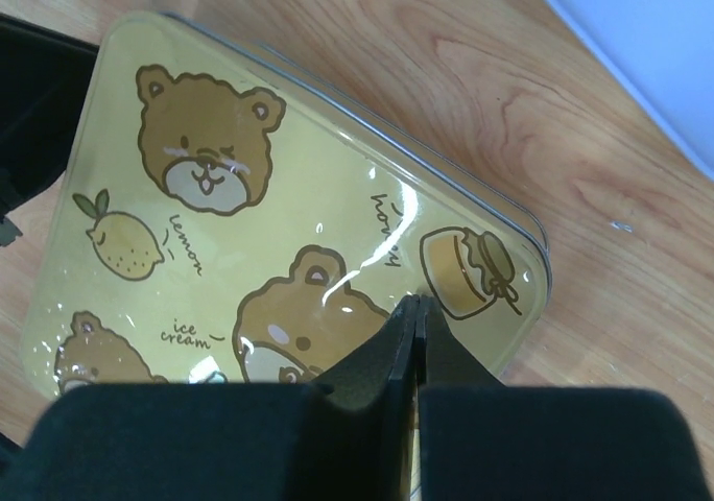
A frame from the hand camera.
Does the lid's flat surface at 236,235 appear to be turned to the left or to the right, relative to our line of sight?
Left
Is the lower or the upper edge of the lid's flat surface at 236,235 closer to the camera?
The upper edge
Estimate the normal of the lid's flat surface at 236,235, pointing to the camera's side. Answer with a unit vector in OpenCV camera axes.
[-0.37, 0.23, -0.90]
